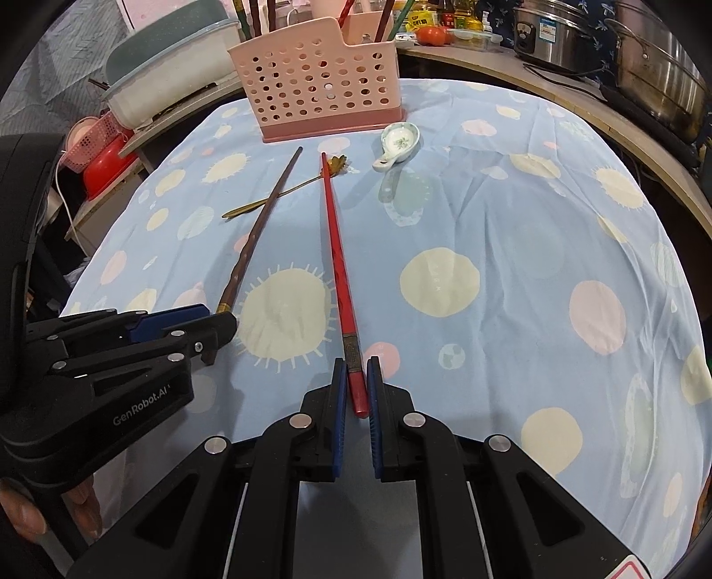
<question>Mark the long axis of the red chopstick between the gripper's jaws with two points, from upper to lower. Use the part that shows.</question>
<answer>(323, 152) and (362, 418)</answer>
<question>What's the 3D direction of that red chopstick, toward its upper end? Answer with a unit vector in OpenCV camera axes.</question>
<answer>(-0.15, -0.79, 0.60)</answer>
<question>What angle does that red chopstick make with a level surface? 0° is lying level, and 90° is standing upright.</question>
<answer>3 degrees.</answer>
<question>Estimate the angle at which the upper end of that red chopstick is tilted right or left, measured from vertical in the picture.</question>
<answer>9 degrees left.</answer>
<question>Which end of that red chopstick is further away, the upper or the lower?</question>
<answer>The upper end.</answer>
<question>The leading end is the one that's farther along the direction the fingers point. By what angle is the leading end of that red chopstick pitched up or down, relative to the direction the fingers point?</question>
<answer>40 degrees up.</answer>
